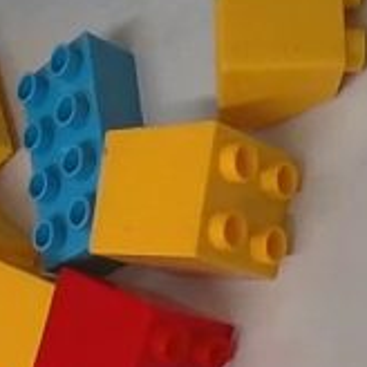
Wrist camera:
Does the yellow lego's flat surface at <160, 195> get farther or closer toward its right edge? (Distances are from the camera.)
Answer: Closer.
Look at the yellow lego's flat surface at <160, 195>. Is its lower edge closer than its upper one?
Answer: Yes.
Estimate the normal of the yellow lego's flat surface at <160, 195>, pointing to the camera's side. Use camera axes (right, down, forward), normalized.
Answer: (-0.68, -0.25, -0.69)
